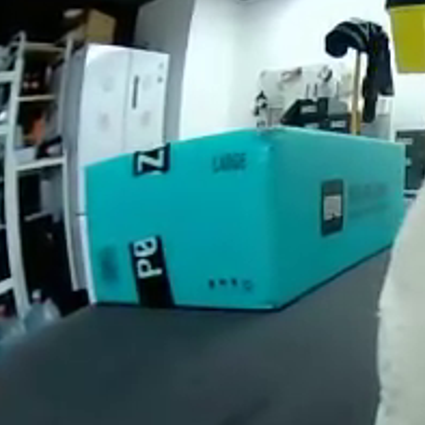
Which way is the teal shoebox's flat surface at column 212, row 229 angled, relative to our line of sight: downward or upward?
down

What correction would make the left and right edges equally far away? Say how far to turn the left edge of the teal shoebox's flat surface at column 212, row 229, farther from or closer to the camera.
turn it 38 degrees closer to the camera

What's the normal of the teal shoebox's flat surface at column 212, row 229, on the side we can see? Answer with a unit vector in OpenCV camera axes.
x=-0.62, y=0.13, z=-0.78

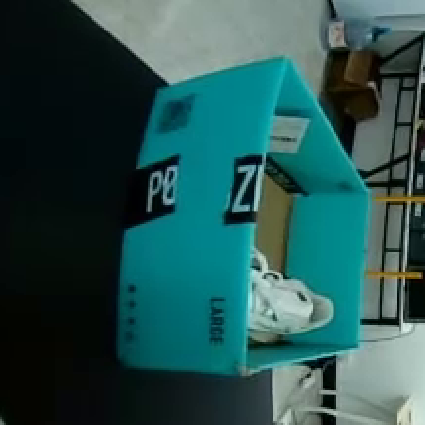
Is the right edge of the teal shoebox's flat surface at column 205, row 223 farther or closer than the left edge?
closer

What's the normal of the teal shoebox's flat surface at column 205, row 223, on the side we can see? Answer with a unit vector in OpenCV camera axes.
x=-0.56, y=-0.24, z=-0.79

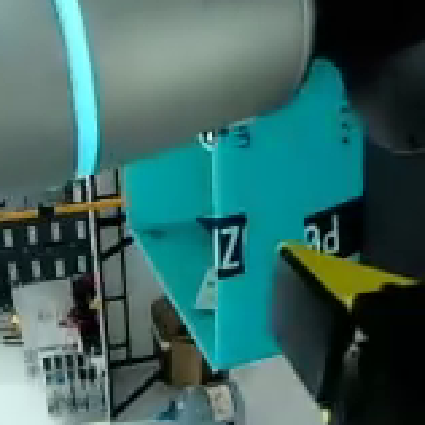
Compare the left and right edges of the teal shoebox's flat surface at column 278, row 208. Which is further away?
right

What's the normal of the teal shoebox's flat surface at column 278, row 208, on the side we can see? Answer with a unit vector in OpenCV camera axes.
x=0.36, y=0.30, z=-0.88

